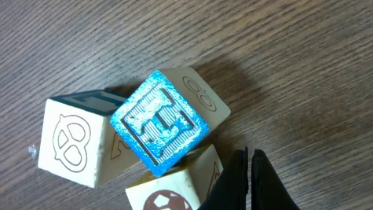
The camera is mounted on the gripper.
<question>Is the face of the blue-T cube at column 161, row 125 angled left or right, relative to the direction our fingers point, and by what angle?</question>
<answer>left by 11°</answer>
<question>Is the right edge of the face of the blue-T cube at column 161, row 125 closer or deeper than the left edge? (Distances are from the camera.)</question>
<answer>closer</answer>
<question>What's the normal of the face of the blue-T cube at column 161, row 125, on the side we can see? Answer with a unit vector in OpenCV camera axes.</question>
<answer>[-0.41, 0.20, -0.89]</answer>
